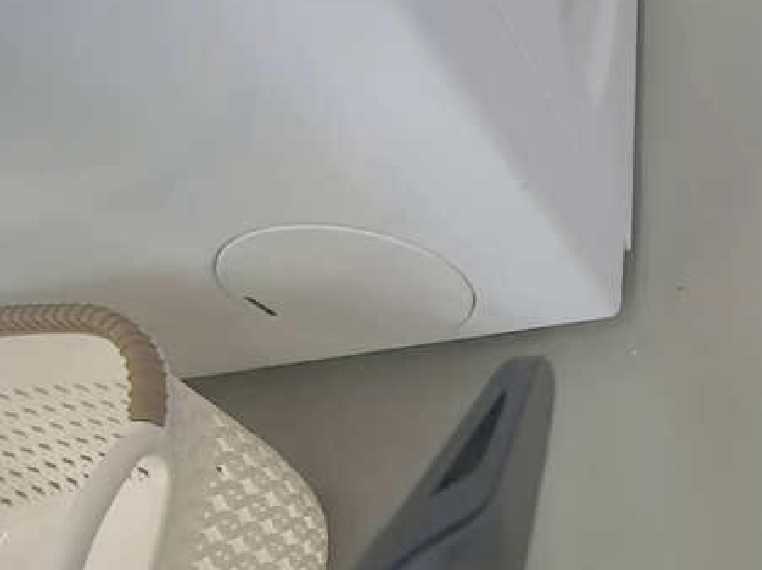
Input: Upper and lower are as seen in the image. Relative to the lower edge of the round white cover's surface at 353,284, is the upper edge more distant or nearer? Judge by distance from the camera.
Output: Nearer.
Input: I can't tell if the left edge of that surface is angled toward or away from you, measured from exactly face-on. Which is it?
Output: Away.
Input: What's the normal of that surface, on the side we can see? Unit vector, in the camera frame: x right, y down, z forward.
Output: [-0.15, 0.86, -0.48]
